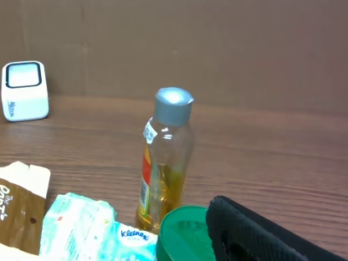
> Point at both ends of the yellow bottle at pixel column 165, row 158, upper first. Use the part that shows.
column 174, row 87 and column 155, row 233
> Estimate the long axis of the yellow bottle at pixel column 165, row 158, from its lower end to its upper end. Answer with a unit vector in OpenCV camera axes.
[0.13, -0.90, -0.42]
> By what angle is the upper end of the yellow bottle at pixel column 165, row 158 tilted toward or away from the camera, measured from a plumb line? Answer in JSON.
{"direction": "away", "degrees": 4}
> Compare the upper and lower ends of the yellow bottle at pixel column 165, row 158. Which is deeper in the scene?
The lower end
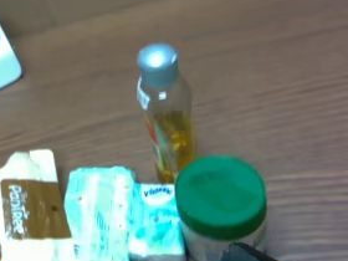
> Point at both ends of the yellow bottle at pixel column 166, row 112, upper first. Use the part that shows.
column 153, row 44 and column 180, row 181
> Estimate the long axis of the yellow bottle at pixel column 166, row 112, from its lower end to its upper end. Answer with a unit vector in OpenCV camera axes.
[-0.13, -0.75, -0.64]
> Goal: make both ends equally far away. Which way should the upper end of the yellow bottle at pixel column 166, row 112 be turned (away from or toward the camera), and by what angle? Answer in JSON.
{"turn": "away", "degrees": 39}
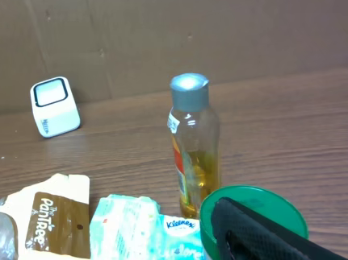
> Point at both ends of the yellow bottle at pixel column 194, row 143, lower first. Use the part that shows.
column 199, row 218 and column 190, row 73
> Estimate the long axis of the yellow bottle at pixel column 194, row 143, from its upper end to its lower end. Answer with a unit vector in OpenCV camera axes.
[0.07, 0.91, 0.40]
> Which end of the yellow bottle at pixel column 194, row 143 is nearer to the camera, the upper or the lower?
The upper end
